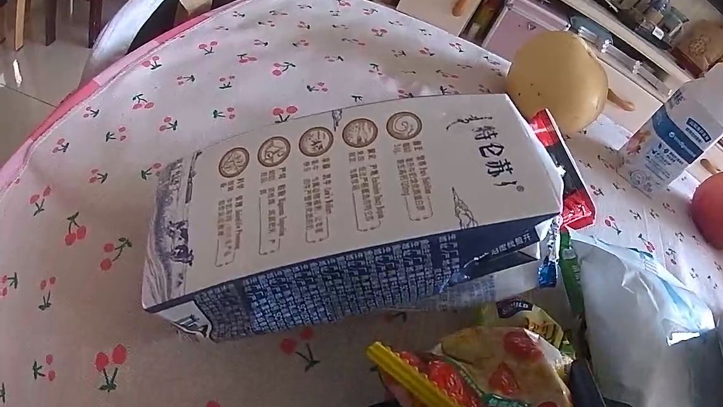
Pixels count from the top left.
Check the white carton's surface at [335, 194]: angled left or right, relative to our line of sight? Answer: left
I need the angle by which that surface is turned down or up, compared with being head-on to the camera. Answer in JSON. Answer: {"direction": "up", "degrees": 36}
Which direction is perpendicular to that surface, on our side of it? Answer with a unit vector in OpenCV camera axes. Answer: x=-0.11, y=-0.56, z=-0.82
